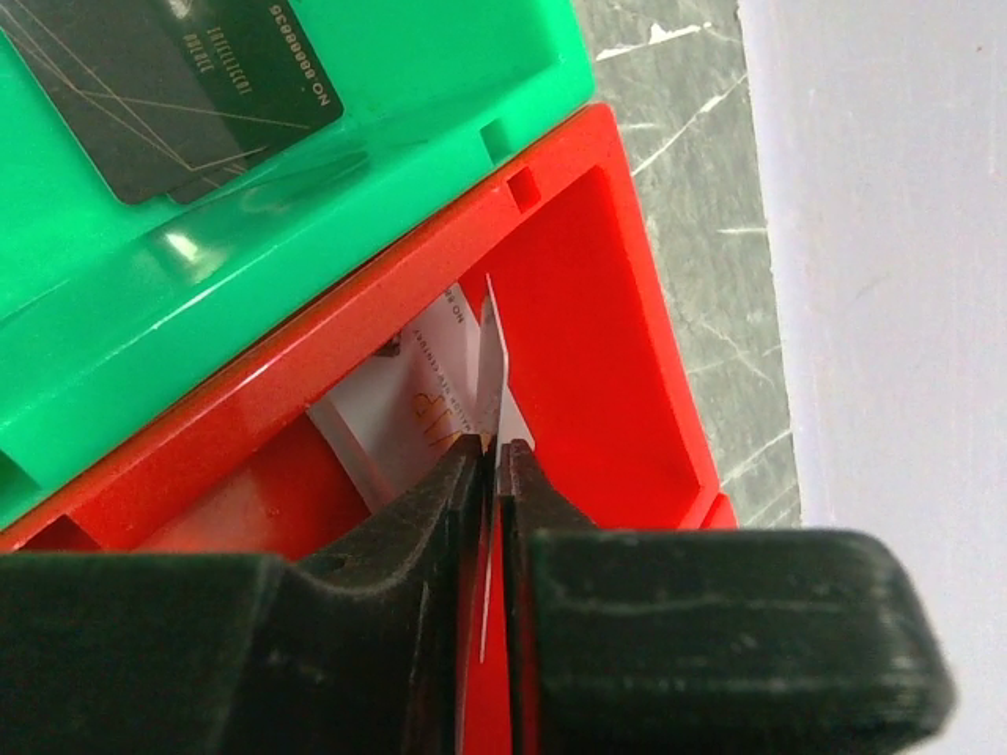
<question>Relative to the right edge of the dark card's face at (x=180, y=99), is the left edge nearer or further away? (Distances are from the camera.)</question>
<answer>Nearer.</answer>
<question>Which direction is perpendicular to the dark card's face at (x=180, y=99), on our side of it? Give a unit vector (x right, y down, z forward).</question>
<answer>x=0.70, y=0.10, z=-0.71</answer>
